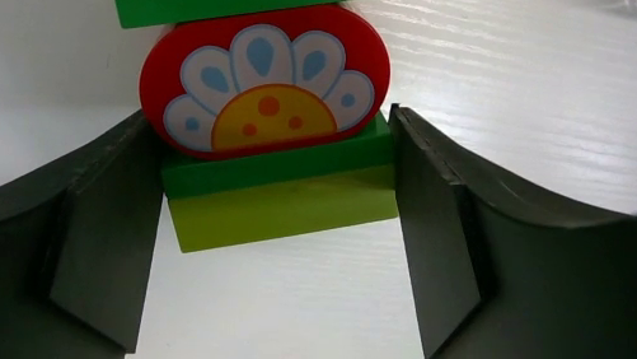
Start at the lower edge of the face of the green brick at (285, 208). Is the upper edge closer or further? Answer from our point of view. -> Closer.
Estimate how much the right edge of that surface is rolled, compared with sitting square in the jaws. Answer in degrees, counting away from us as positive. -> 4
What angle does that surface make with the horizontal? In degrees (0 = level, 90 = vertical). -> 4 degrees.
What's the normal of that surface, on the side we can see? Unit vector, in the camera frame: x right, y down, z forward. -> [0.11, 0.52, -0.85]
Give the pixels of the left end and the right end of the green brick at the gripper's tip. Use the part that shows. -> (171, 230) and (398, 190)
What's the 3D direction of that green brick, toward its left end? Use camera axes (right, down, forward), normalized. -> [-0.98, 0.17, -0.02]
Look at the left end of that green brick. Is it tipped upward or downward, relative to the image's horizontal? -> Down.
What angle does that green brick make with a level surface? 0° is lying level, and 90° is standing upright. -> 1 degree.
